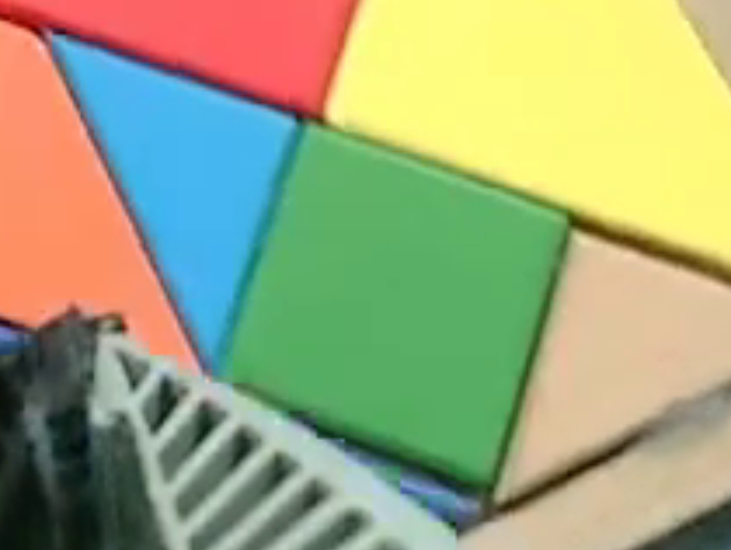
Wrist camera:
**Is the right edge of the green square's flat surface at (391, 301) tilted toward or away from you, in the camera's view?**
Away.

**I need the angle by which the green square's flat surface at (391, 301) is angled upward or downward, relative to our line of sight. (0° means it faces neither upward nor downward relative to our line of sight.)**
8° up.

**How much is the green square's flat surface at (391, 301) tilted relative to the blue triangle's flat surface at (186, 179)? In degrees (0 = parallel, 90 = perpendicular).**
0°.

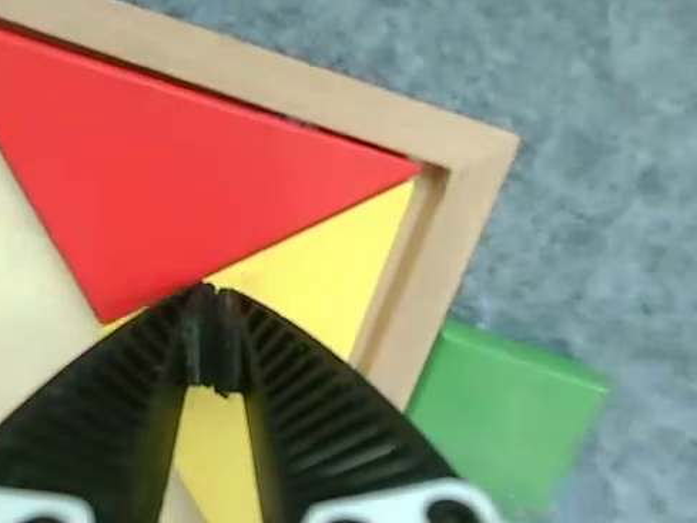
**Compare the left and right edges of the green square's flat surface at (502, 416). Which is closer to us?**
Left.

